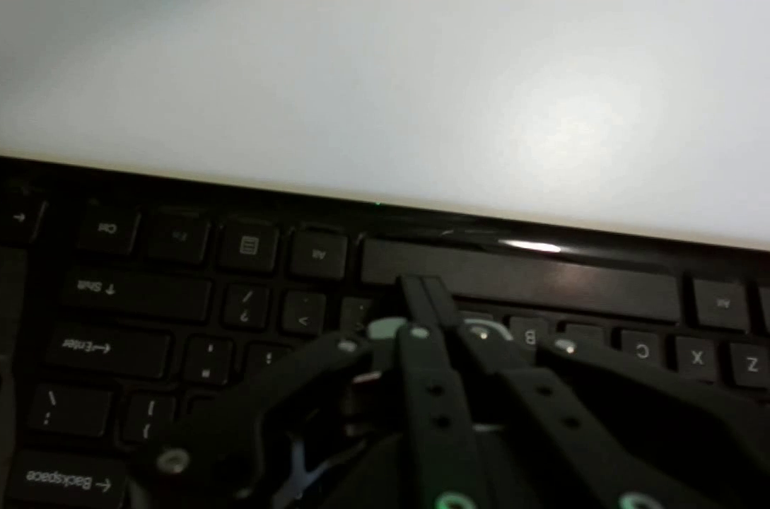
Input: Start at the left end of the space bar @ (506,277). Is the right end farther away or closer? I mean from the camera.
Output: Farther away
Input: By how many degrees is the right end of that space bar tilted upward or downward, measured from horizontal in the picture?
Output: Downward by 9 deg
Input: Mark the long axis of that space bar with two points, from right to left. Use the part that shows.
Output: (681,306) and (362,254)
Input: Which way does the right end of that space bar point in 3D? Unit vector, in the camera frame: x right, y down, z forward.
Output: [0.98, 0.16, 0.13]
